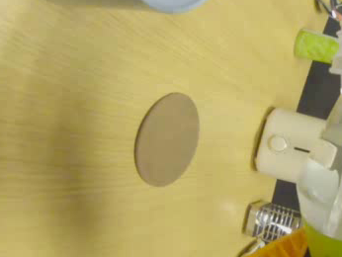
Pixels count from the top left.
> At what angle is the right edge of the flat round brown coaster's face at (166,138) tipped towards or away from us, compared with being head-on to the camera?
Away by 52°
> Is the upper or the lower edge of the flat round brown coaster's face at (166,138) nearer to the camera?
Upper
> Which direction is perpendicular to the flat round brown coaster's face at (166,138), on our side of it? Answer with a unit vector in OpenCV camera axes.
x=0.76, y=0.27, z=-0.59
